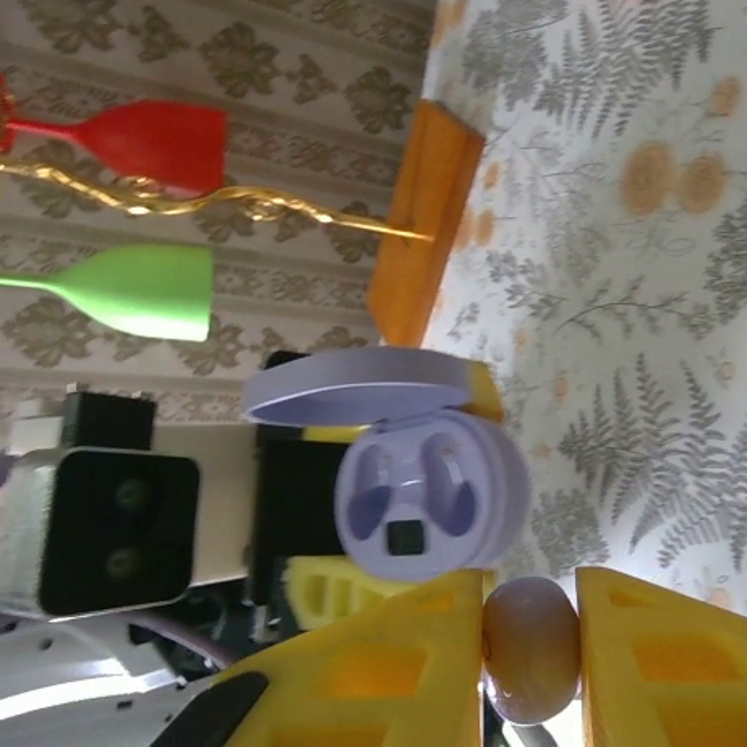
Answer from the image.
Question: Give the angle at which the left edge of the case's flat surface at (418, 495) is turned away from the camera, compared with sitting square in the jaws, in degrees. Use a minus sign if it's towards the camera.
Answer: 36

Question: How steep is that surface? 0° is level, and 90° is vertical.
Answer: 21 deg

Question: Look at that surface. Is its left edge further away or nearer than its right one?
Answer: further away

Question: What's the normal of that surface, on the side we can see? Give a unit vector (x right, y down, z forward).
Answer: x=-0.76, y=-0.14, z=-0.63

